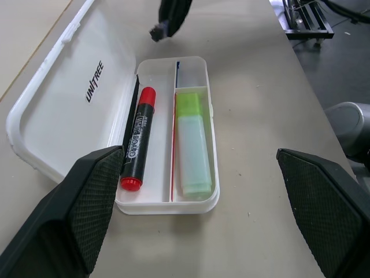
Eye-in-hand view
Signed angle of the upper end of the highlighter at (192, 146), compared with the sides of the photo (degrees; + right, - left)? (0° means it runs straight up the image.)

-6

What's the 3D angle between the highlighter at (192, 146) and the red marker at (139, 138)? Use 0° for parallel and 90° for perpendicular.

6°

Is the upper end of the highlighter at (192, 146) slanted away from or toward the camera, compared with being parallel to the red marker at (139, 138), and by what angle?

2° toward

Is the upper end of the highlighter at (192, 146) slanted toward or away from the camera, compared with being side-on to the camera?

Away

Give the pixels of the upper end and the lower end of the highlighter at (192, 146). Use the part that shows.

(187, 92) and (198, 200)

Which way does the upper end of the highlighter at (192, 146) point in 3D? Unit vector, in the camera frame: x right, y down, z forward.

x=-0.07, y=-0.82, z=0.57

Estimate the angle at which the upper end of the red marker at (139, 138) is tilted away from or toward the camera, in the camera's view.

38° away

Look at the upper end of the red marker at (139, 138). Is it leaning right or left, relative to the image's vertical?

Right

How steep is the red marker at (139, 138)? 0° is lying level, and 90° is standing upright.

1°

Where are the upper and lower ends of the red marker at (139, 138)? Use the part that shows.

(149, 86) and (130, 191)

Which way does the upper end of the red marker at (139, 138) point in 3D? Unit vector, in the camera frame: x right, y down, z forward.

x=0.03, y=-0.80, z=0.60

